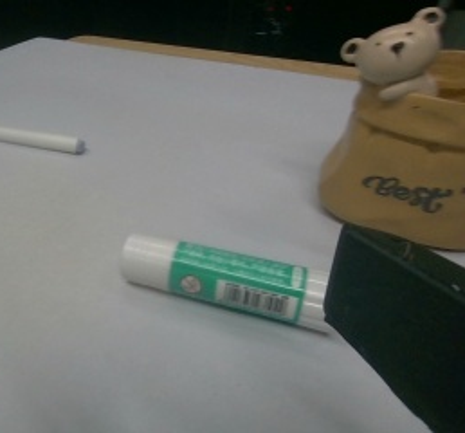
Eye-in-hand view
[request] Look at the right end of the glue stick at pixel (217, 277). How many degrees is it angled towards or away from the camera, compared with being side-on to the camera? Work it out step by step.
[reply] Ends: right (329, 307); left (121, 252)
Axis, left to right (right, down, forward): (0.97, 0.20, -0.10)
Result: 6 degrees towards.
